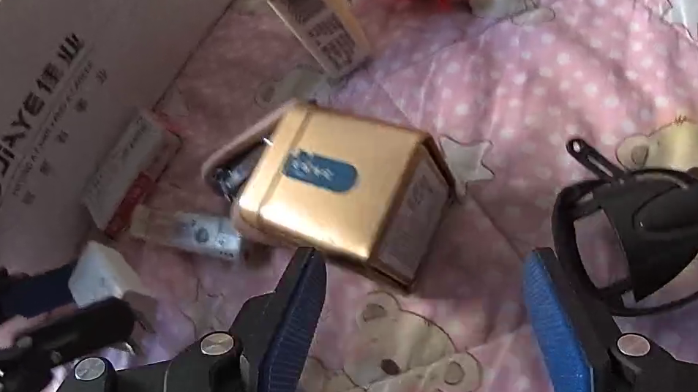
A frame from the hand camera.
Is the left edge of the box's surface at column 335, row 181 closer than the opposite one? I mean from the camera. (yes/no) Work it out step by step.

Normal (right, down, forward): x=-0.36, y=-0.34, z=-0.87
Result: no

